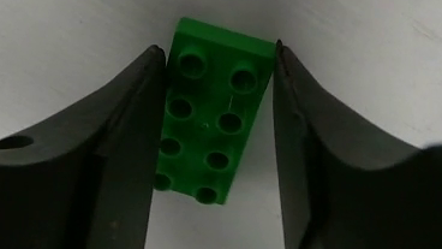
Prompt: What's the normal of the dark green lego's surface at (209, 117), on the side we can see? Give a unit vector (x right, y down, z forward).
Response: [-0.09, 0.60, -0.79]

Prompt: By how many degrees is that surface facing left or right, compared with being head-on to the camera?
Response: left by 8°

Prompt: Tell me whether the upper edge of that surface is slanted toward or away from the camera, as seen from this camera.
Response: toward the camera

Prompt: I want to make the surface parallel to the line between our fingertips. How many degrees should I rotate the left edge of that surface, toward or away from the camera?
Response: turn it toward the camera by 3°

